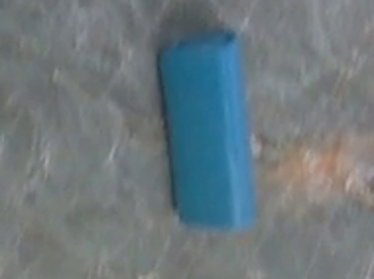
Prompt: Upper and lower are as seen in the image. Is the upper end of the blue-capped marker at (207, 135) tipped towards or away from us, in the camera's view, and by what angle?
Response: 16° towards us

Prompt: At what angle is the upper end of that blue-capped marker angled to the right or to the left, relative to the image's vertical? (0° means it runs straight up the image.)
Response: 5° to the left

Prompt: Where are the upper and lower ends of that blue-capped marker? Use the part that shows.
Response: (198, 34) and (215, 232)

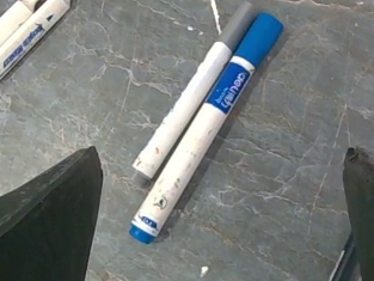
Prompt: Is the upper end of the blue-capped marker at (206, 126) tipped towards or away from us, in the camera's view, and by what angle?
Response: 10° away from us

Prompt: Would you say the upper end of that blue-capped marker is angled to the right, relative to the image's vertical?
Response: yes

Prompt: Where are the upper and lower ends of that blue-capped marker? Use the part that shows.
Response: (272, 15) and (138, 240)

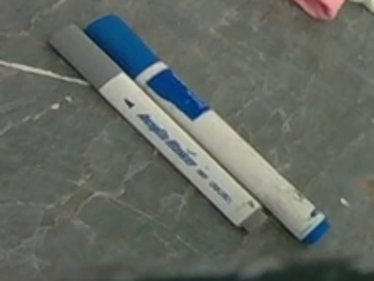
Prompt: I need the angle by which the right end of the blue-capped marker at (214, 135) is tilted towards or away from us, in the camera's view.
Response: 7° towards us

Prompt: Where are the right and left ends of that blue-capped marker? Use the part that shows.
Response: (322, 237) and (95, 21)

